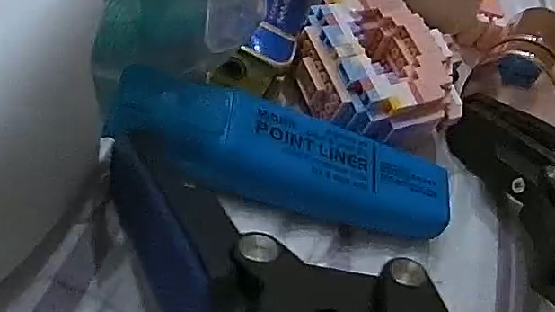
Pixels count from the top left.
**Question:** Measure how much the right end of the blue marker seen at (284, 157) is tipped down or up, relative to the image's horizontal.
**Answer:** Down by 22 degrees

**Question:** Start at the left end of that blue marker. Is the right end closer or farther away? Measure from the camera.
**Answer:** Farther away

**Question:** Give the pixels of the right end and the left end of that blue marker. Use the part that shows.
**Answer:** (448, 221) and (116, 89)

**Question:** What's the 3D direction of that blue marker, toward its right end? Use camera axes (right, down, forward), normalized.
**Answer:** (0.86, 0.35, 0.37)

